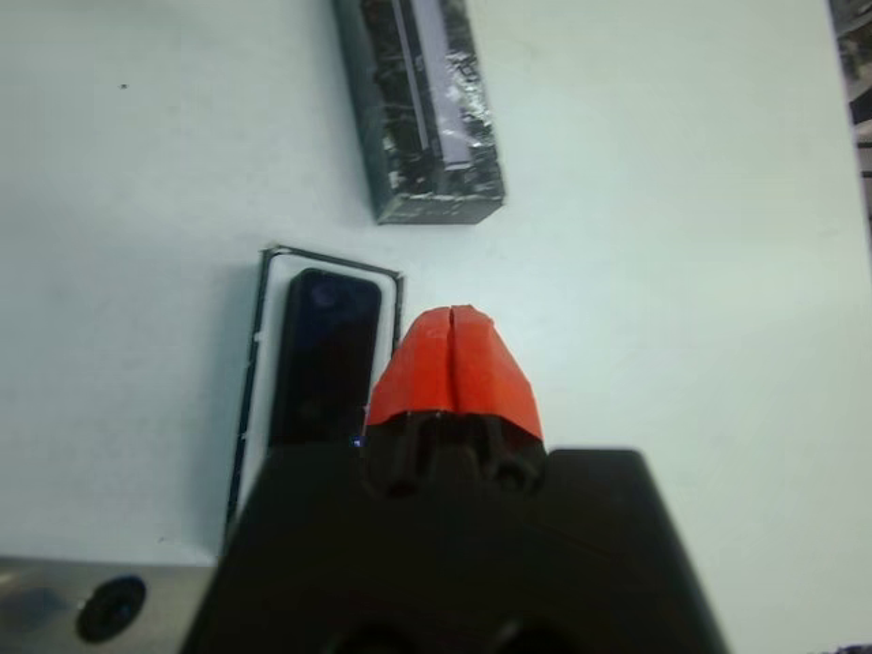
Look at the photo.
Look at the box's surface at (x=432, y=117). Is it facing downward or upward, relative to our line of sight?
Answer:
upward
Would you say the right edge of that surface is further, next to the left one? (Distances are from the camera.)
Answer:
yes
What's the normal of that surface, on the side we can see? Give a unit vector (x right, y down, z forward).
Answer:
x=0.44, y=-0.18, z=-0.88
